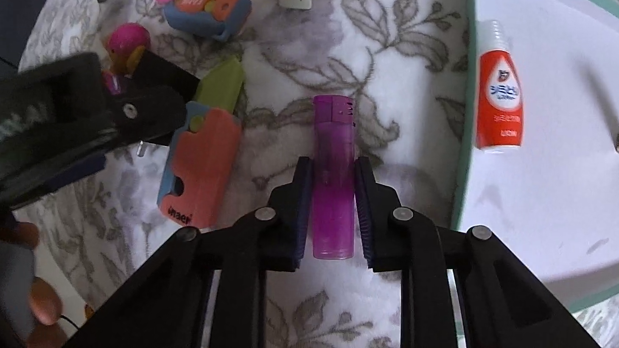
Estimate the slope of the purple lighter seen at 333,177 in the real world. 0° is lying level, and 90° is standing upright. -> 2 degrees
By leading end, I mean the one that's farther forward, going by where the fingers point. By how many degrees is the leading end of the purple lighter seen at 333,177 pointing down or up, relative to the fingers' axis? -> Up by 60 degrees
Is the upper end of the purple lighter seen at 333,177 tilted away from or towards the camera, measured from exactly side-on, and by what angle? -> Towards the camera by 4 degrees
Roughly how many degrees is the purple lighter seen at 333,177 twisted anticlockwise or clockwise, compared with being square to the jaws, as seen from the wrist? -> Clockwise by 3 degrees
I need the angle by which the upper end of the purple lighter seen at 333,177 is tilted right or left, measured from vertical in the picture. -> Right by 3 degrees
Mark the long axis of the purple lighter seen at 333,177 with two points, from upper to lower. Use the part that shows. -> 336,95 and 329,259
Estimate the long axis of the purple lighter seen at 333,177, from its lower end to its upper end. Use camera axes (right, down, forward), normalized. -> [0.05, -1.00, -0.05]
